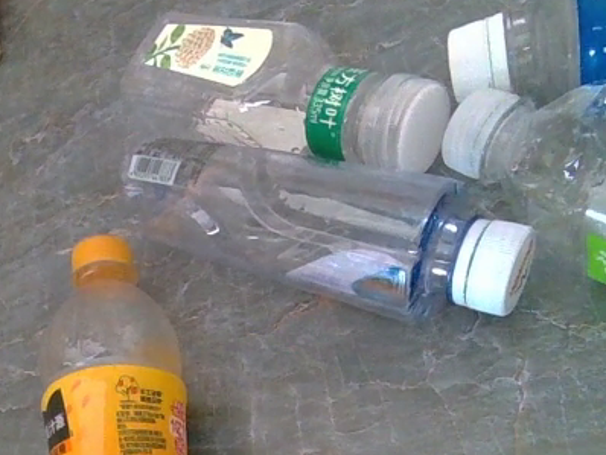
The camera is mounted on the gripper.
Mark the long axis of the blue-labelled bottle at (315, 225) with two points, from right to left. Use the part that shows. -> (525, 280) and (121, 176)
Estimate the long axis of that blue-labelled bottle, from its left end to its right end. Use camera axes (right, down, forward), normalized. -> [0.88, 0.24, -0.41]
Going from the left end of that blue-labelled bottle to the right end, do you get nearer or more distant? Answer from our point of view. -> nearer
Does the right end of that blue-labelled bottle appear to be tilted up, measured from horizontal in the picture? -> no
